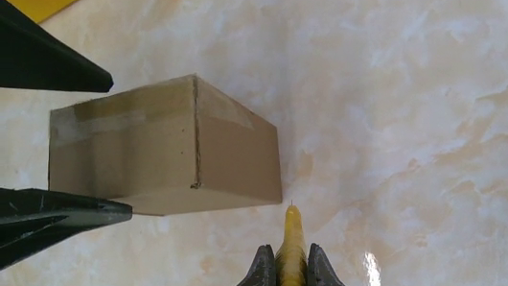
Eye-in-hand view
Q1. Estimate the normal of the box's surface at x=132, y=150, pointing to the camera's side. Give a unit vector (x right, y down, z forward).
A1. x=-0.46, y=-0.21, z=-0.86

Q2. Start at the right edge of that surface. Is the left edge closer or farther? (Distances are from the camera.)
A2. Farther.

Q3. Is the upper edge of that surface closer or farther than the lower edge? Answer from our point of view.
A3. Farther.

